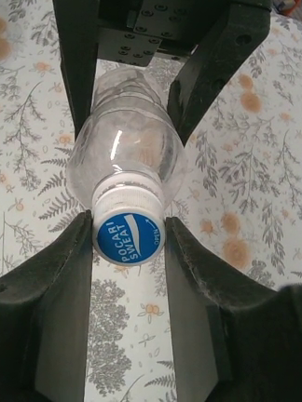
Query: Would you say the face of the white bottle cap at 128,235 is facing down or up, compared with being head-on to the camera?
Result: down
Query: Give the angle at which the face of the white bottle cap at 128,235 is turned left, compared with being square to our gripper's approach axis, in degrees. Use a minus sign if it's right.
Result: -3
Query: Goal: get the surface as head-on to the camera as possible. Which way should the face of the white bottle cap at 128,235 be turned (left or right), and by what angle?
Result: turn it 1° left
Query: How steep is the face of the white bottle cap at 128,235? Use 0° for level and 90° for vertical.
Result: 50°
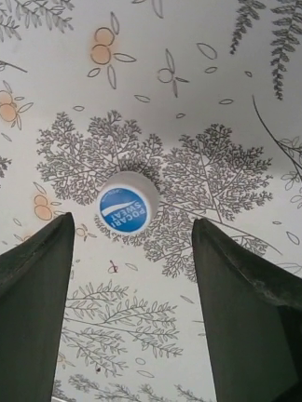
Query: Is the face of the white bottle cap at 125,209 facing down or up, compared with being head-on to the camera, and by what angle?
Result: 28° down
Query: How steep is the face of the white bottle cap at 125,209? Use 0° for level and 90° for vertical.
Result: 1°
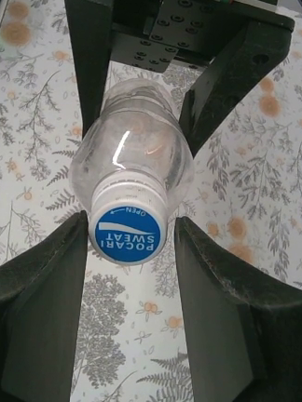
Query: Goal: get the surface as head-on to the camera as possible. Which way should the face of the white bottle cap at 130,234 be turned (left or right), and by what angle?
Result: turn it 2° left
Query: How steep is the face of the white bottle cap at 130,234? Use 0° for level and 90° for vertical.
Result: 40°
